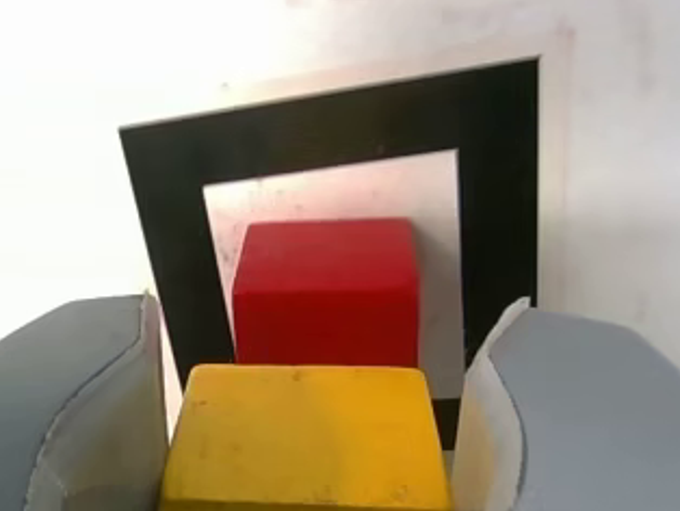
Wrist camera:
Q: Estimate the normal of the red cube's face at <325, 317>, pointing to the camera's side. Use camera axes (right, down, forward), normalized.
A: (-0.01, 0.33, -0.94)
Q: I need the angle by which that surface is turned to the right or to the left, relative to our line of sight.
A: left by 2 degrees
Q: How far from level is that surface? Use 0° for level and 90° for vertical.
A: 5 degrees
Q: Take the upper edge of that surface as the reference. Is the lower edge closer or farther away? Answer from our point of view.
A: farther away
